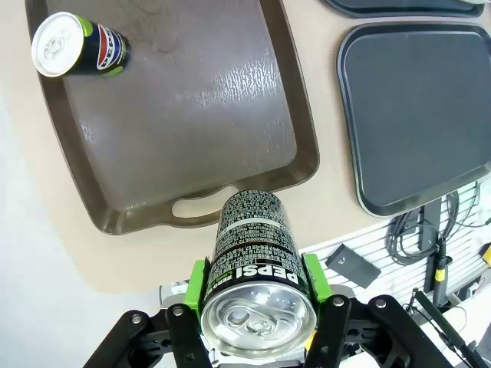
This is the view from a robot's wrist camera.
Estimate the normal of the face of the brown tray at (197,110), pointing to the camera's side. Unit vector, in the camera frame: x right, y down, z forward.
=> [0.10, 0.35, -0.93]
